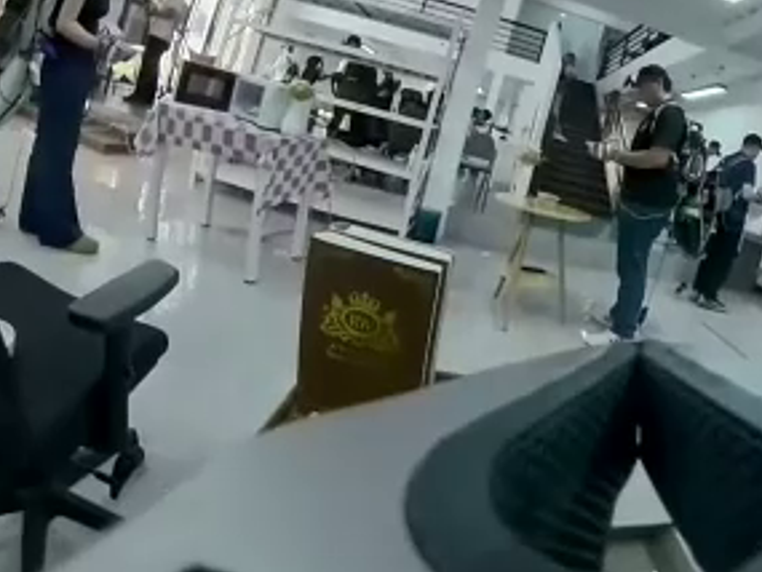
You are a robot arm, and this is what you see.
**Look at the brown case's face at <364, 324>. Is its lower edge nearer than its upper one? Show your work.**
Normal (right, down, forward): (-0.35, 0.31, -0.88)
Result: No.

